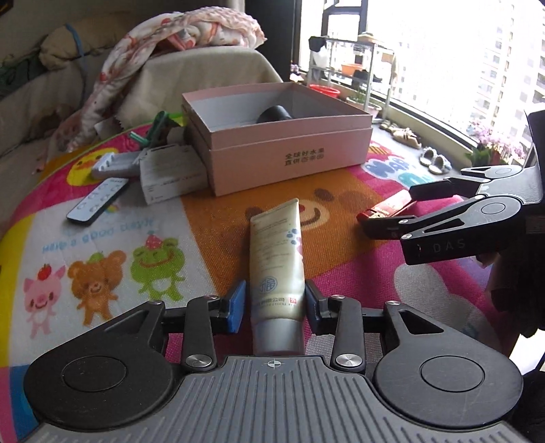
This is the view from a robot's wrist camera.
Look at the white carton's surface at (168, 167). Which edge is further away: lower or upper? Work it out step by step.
Normal (right, down, forward): [0.07, -0.74, -0.67]
Result: upper
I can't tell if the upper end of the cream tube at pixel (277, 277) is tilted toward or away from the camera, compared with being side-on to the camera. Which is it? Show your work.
Ends: upper (279, 198); lower (275, 355)
Axis, lower to upper (right, down, forward): [0.03, -0.69, 0.72]
Result: away
